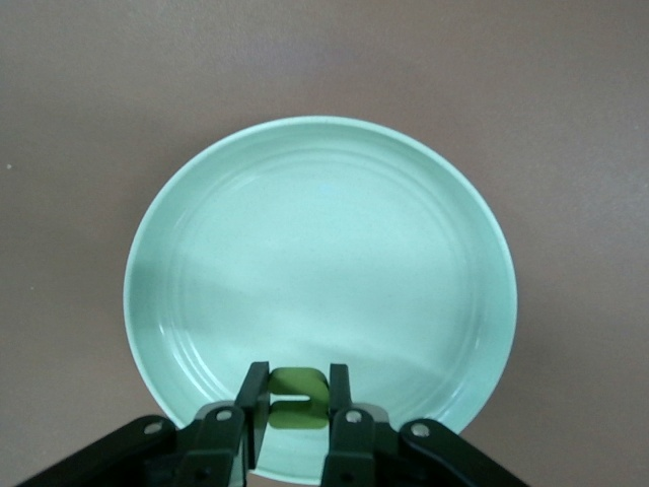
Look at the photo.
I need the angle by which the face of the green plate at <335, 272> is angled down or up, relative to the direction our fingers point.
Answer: Down by 6°.
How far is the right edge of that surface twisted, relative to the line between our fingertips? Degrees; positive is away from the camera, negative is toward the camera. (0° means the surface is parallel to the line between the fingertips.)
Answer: -3
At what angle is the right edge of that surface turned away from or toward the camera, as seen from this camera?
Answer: Toward by 1°.
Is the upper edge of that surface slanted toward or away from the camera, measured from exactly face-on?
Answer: Toward.
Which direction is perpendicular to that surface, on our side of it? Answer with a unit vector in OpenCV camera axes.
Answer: [-0.05, 0.22, -0.97]
